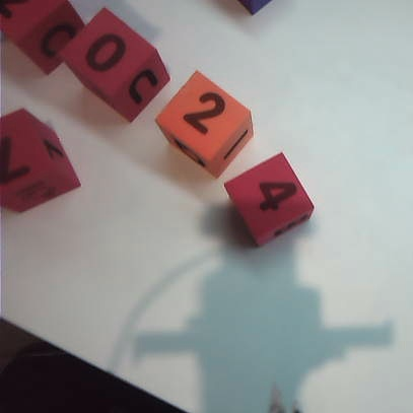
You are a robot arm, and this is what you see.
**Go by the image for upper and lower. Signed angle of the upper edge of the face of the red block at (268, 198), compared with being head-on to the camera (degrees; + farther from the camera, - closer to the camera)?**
12

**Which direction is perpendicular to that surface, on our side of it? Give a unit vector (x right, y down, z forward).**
x=-0.12, y=-0.19, z=-0.97

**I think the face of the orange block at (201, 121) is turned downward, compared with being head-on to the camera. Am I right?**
Nope.

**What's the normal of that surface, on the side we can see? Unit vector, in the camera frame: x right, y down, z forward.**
x=-0.13, y=-0.18, z=-0.98

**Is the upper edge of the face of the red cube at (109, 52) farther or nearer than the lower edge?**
Farther.

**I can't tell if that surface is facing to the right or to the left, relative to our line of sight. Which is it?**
To the left.

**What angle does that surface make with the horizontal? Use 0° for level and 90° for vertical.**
1 deg.

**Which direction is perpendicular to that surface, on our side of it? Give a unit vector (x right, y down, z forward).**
x=-0.13, y=-0.18, z=-0.98

